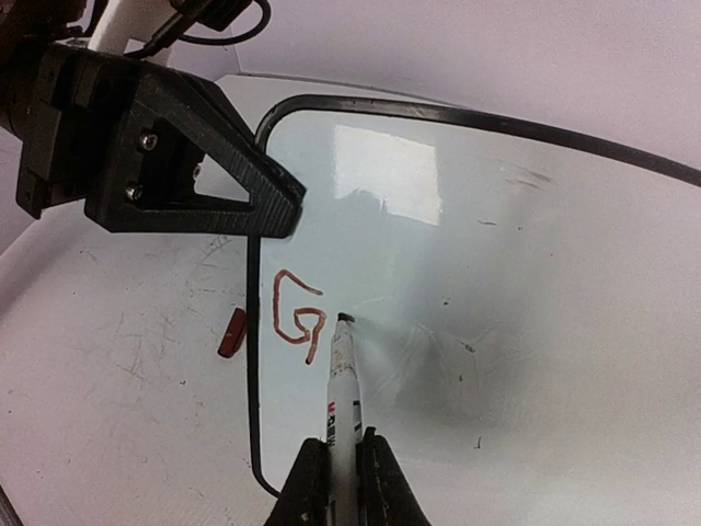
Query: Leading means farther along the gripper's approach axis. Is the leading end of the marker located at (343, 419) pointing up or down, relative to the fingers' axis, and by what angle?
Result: 2° down.
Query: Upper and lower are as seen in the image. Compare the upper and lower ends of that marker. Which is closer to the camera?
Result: Lower.
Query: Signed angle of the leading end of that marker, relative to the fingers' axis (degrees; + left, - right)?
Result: 0
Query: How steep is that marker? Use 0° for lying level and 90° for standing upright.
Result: 25°.
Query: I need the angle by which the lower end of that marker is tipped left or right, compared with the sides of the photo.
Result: 1° right.
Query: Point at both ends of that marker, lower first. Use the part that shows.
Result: (345, 525) and (342, 313)
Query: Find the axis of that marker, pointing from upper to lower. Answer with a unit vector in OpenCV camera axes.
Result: [0.03, 0.41, -0.91]
